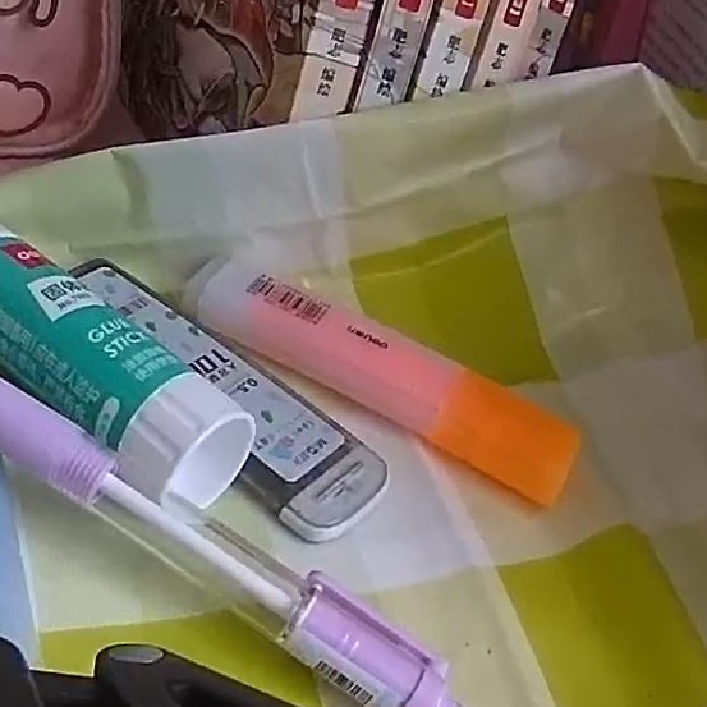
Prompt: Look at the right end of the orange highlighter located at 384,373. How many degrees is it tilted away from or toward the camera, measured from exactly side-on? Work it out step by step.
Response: Ends: right 570,476; left 190,278
Axis, left to right (right, down, forward): x=0.89, y=0.42, z=-0.16
Result: 7 degrees toward the camera

